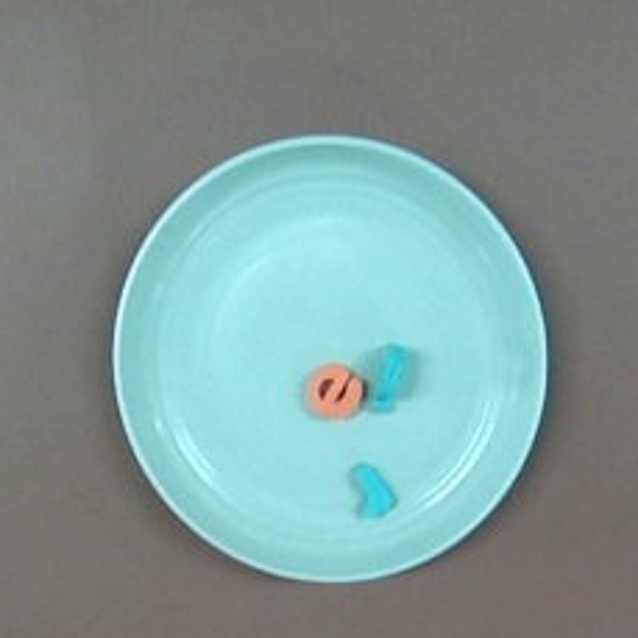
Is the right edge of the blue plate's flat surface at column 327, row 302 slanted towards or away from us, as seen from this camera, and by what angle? 1° towards us.
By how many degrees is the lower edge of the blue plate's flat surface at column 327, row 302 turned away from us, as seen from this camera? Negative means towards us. 2
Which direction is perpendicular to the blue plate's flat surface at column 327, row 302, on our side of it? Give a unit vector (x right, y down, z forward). x=-0.03, y=0.05, z=-1.00
